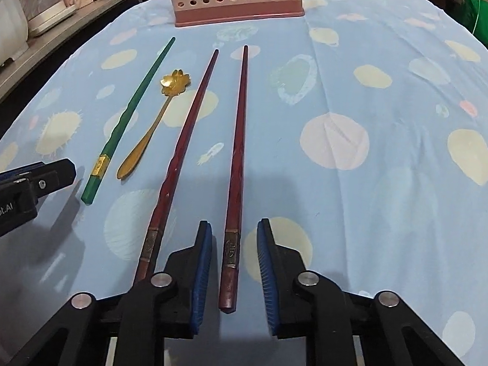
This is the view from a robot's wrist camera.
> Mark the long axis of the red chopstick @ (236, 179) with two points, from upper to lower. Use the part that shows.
(245, 45) and (227, 313)
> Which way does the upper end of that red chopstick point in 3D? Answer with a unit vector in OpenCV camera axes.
(0.04, -0.82, 0.58)
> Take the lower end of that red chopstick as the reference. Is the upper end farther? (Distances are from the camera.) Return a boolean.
True
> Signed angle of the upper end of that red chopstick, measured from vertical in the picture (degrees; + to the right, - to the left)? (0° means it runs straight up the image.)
4
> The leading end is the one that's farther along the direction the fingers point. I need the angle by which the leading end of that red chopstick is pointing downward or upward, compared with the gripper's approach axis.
Up by 36 deg.
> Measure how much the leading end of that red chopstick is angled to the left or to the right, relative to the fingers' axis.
Right by 4 deg.
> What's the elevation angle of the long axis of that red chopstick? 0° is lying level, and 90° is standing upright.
0 deg.
